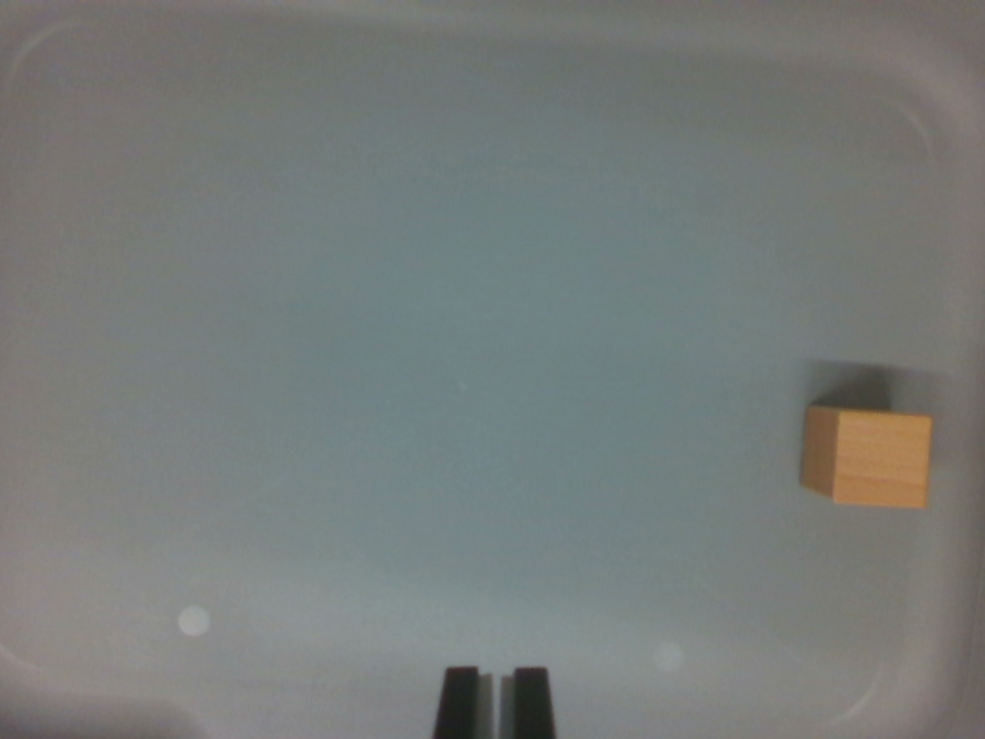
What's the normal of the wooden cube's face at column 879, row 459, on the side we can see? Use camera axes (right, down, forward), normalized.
[0.00, 0.04, -1.00]

